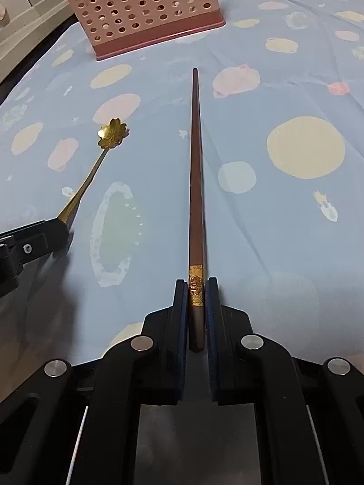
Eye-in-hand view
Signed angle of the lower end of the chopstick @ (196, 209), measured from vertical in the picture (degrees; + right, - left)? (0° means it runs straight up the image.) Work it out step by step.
Ends: lower (197, 351); upper (195, 68)
Result: 0
